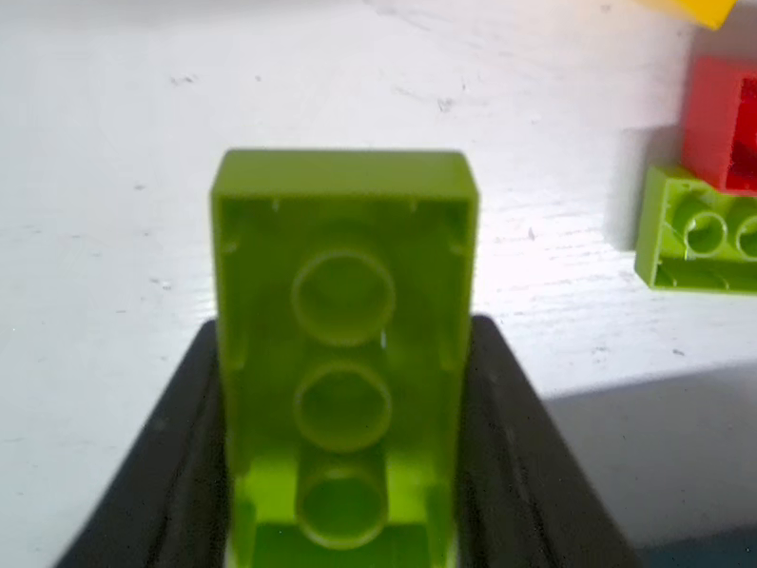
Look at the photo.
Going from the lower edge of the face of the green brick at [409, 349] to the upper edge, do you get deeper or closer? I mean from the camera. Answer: Closer
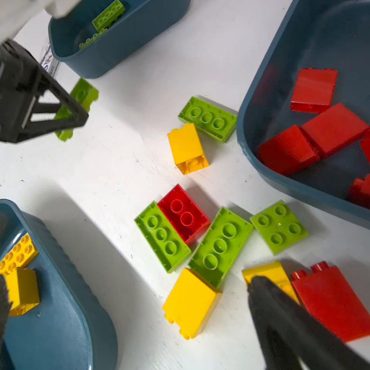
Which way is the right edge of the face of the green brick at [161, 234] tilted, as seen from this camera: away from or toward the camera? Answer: Toward
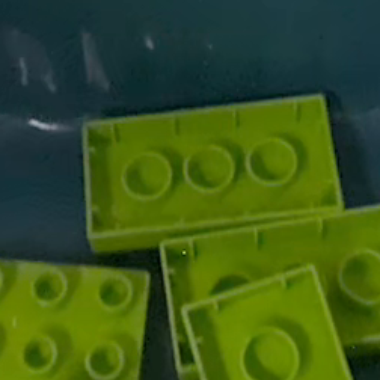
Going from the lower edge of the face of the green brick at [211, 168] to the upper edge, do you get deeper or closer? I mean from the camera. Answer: Deeper
